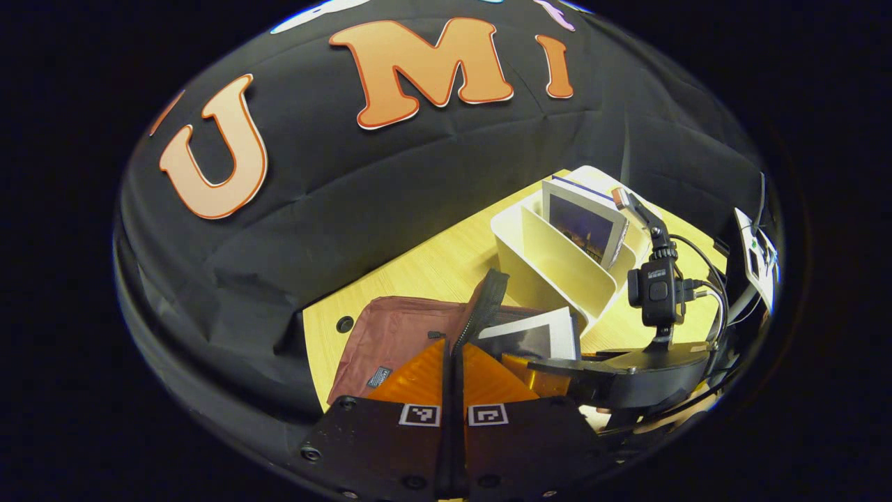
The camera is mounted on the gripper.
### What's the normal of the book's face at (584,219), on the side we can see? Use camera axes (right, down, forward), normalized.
(-0.84, 0.51, -0.19)

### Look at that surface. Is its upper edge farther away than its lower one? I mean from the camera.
No

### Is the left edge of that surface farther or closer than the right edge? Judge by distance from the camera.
Farther

